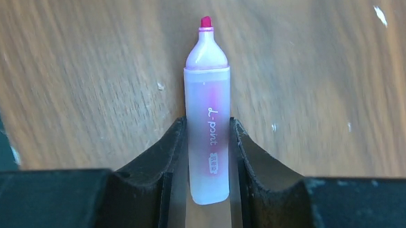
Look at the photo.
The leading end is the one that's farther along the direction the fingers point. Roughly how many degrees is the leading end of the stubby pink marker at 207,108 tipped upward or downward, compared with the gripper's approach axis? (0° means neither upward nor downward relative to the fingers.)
52 degrees up
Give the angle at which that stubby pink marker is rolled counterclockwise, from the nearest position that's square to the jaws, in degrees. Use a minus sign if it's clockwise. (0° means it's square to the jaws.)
2
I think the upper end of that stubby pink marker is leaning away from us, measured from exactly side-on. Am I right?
no
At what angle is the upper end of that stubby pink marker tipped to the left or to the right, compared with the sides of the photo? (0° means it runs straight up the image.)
1 degree left
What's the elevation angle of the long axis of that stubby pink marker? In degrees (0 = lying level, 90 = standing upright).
1 degree
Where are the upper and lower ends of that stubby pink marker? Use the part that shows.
205,16 and 210,204
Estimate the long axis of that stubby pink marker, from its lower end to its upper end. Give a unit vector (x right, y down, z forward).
[-0.03, -0.96, -0.29]
